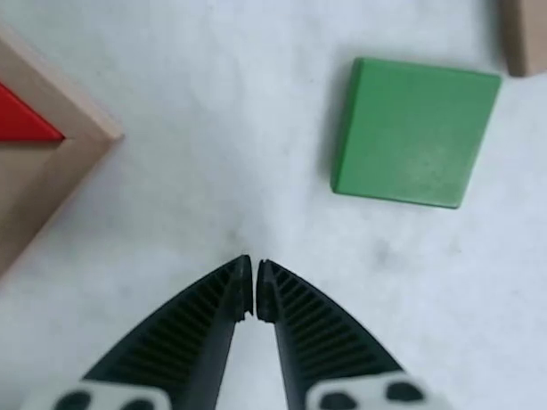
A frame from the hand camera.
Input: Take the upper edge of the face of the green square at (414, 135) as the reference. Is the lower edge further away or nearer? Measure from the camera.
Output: further away
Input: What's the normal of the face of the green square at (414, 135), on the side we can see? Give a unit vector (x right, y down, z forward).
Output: [-0.01, 0.34, -0.94]
